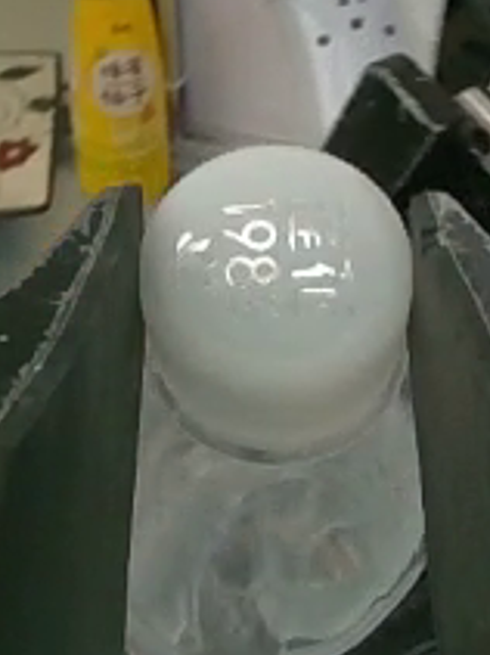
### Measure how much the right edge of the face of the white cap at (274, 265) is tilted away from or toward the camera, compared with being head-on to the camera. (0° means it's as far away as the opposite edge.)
0°

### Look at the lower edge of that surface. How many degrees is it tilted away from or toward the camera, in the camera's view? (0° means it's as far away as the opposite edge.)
19° toward the camera

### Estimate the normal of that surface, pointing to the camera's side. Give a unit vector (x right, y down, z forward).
(-0.03, -0.27, -0.96)

